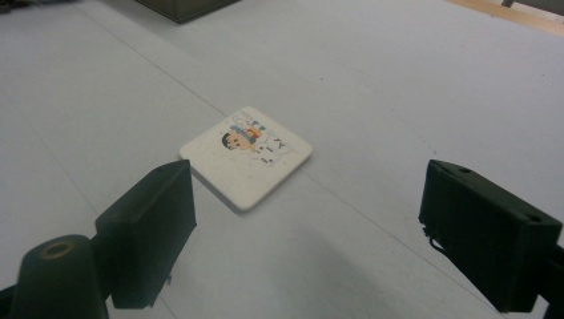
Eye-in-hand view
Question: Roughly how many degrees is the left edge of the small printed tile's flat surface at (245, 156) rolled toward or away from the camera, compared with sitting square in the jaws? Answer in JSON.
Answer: {"direction": "toward", "degrees": 1}

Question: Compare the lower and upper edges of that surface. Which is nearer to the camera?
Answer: lower

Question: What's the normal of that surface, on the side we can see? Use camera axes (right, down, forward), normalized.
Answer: x=0.02, y=-0.60, z=-0.80

